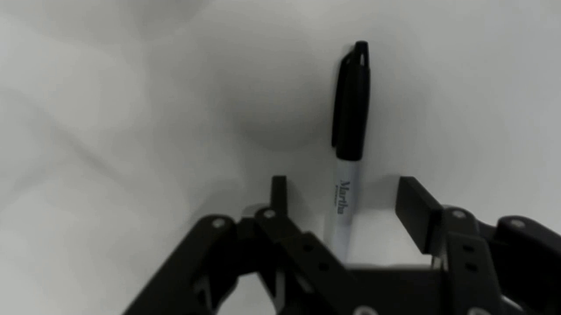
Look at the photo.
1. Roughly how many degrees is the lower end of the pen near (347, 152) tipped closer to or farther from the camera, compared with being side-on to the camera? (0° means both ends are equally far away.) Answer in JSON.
{"direction": "farther", "degrees": 21}
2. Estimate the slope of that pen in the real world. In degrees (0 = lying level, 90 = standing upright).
2°.
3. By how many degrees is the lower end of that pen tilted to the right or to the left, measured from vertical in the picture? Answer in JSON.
{"direction": "left", "degrees": 5}
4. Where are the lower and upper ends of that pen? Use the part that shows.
(338, 261) and (357, 41)
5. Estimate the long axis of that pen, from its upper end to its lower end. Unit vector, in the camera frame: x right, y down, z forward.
[-0.01, 0.94, 0.34]
